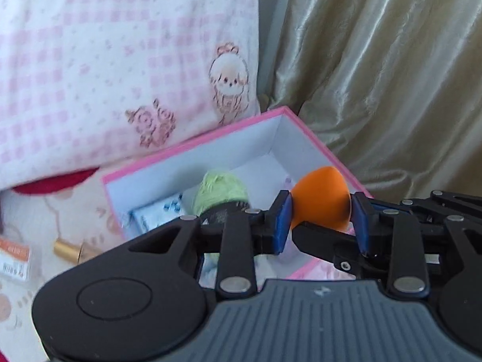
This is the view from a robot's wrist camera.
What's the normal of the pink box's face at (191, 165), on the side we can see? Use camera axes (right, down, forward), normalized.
x=0.55, y=0.73, z=-0.41

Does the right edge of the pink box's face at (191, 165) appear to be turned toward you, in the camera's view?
nope

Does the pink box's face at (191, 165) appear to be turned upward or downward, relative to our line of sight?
down

